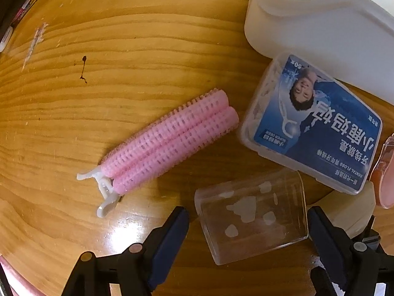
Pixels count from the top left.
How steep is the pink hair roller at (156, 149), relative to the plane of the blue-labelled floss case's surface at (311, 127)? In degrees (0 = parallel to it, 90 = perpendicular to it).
2°
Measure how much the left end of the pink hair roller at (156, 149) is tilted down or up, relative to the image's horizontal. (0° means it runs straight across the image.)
33° down
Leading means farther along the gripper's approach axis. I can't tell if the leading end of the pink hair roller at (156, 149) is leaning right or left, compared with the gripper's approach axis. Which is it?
Right
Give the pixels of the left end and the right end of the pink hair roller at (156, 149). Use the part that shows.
(86, 200) and (232, 105)
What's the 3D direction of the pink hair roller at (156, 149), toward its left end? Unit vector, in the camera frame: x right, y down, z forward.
[-0.86, 0.50, 0.05]
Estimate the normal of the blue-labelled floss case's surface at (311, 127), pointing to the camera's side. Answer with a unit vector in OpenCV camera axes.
[-0.07, 0.06, -1.00]
